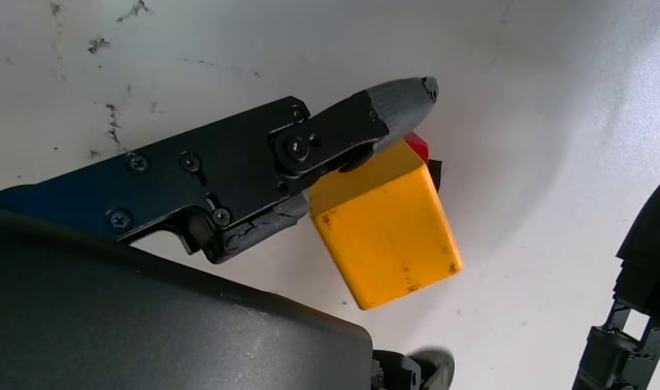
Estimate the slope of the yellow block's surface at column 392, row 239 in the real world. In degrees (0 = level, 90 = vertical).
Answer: 2°.
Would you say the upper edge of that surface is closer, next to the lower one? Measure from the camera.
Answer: Yes.
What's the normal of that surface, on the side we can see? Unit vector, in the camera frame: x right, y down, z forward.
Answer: [0.05, 0.36, -0.93]
